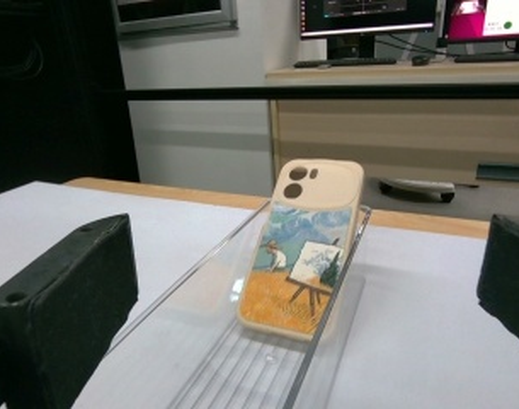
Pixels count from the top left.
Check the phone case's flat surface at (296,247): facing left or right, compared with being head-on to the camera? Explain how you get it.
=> Normal (right, down, forward): x=-0.29, y=-0.56, z=-0.77
Result: left
